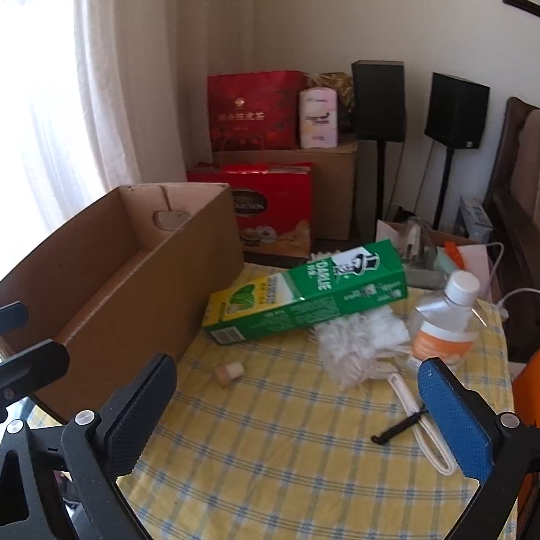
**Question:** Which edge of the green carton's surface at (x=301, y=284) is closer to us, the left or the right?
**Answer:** Right.

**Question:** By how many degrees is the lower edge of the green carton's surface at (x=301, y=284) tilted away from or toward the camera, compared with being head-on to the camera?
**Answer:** Toward by 46 degrees.

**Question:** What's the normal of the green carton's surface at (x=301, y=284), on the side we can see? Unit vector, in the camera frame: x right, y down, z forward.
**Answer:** (-0.42, -0.71, -0.57)

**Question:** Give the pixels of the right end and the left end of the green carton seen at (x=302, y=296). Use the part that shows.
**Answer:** (x=402, y=266) and (x=202, y=325)

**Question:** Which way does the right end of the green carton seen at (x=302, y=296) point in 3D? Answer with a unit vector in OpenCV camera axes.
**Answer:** (0.91, -0.30, -0.30)

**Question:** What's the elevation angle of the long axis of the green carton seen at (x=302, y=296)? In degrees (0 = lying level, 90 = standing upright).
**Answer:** 19 degrees.

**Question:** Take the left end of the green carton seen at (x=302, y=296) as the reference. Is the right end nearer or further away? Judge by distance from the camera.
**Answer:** Nearer.

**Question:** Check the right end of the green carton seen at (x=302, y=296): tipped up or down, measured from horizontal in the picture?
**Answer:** Up.

